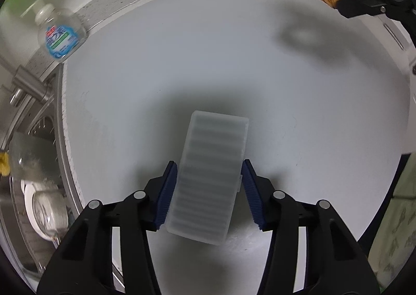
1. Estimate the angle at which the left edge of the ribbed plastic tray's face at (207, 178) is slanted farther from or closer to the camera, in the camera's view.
7 deg farther
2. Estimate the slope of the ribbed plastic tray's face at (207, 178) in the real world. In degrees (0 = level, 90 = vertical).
4 deg
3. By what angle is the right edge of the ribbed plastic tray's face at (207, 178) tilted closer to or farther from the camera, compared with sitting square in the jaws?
8 deg closer
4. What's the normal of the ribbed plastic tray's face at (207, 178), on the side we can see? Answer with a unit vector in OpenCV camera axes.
(-0.12, -0.17, -0.98)
